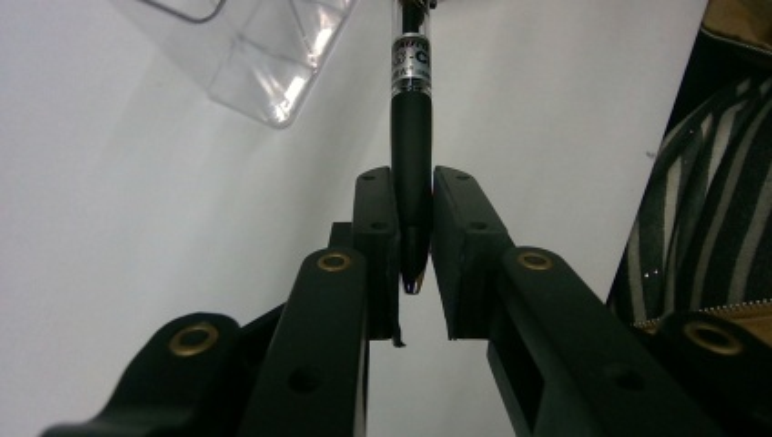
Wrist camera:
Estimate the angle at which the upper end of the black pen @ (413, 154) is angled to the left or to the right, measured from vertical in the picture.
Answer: 0°
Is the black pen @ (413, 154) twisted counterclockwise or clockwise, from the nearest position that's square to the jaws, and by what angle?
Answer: 0°
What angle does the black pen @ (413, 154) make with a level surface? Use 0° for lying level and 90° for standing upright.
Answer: 4°
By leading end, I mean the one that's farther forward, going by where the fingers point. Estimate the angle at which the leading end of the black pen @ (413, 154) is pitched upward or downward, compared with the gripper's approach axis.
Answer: Upward by 69°
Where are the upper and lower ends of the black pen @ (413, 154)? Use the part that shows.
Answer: (413, 0) and (413, 292)
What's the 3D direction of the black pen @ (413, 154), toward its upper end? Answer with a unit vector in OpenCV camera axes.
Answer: x=0.00, y=-1.00, z=0.06
